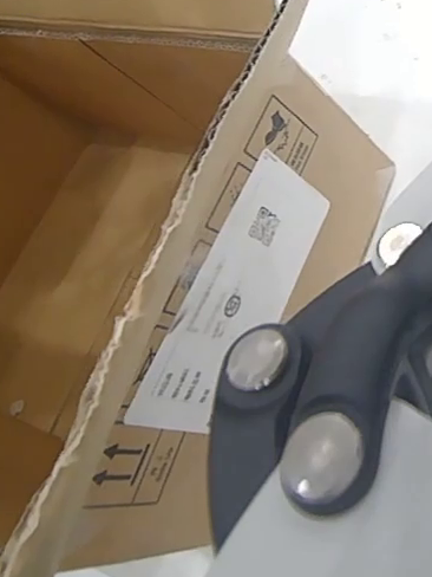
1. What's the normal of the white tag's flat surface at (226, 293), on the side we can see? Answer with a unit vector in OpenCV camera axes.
x=0.73, y=0.30, z=-0.62
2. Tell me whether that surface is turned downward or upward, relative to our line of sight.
Down.
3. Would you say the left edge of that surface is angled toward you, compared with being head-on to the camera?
Yes.
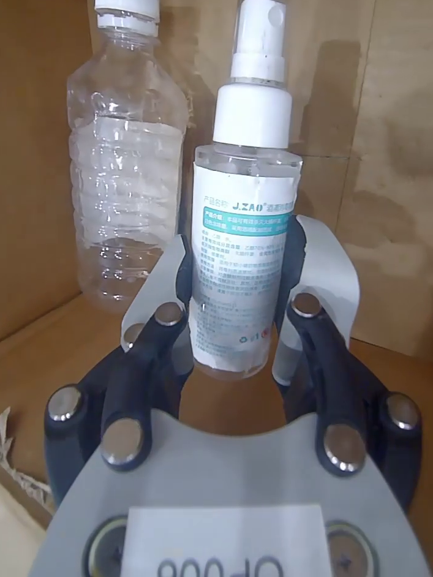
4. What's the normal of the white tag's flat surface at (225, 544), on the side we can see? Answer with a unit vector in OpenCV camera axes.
x=-0.04, y=-0.75, z=-0.66
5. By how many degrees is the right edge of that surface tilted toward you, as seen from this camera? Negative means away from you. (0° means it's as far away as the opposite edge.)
1
